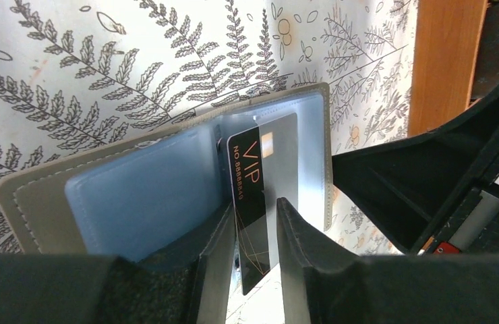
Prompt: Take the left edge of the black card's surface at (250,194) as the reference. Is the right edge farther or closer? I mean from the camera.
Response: Farther

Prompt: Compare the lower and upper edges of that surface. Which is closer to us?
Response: The upper edge

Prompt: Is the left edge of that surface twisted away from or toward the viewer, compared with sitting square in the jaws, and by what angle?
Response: Toward the viewer by 47 degrees

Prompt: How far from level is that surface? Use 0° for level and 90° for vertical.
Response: 4 degrees

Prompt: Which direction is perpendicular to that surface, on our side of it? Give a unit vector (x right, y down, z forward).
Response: (0.70, 0.20, -0.68)

